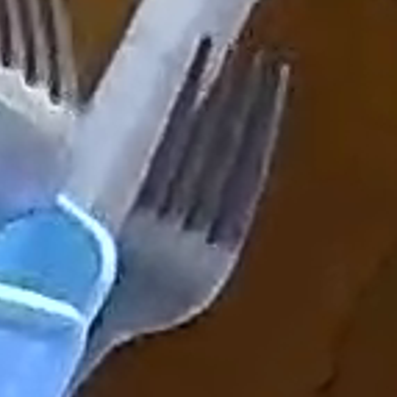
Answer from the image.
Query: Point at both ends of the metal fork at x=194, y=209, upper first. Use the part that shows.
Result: x=269, y=47 and x=113, y=369
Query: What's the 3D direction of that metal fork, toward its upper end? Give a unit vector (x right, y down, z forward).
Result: [0.46, -0.88, 0.07]
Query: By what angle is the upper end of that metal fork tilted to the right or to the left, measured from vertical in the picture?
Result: right by 26°
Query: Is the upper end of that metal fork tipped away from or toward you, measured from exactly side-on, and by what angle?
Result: away by 3°
